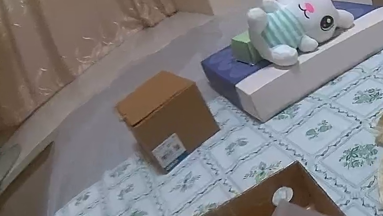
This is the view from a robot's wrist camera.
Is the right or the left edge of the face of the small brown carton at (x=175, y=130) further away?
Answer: The right edge
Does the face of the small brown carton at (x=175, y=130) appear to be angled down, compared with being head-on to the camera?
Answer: Yes
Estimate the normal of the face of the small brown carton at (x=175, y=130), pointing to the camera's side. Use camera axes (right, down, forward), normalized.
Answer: (0.36, 0.17, -0.92)
